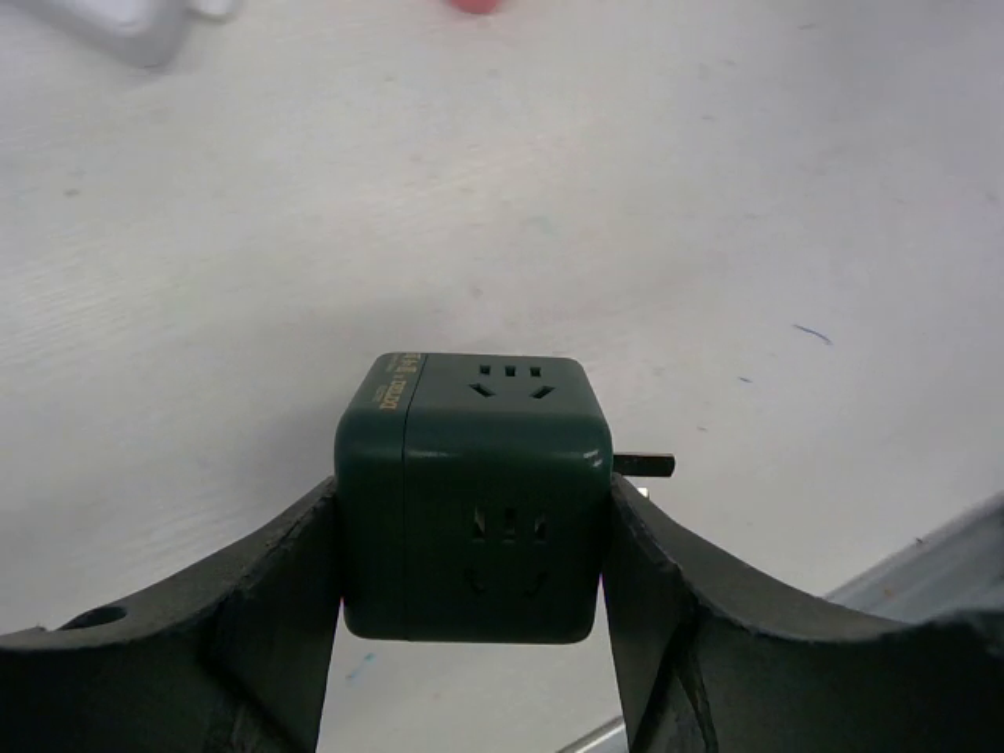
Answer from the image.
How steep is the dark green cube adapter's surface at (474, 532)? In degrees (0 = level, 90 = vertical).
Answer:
19 deg
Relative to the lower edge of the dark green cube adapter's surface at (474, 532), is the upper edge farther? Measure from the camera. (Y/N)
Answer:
N
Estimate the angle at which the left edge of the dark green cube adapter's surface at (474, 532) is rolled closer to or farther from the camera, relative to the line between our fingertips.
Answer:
1 deg closer
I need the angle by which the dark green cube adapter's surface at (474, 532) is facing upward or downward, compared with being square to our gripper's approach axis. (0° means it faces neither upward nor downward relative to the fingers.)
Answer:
31 deg up
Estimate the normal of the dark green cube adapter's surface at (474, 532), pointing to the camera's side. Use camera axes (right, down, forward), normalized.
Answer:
(0.01, 0.29, -0.96)
